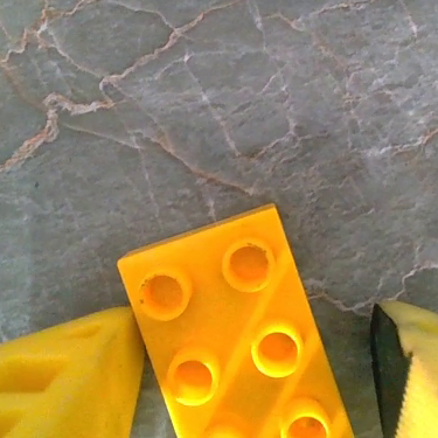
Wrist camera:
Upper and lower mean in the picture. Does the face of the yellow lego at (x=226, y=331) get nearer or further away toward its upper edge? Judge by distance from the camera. nearer
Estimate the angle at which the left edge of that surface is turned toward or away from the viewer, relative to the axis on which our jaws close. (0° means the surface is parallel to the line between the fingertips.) 1° toward
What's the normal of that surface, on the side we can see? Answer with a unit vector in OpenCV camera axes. x=-0.09, y=0.15, z=-0.99
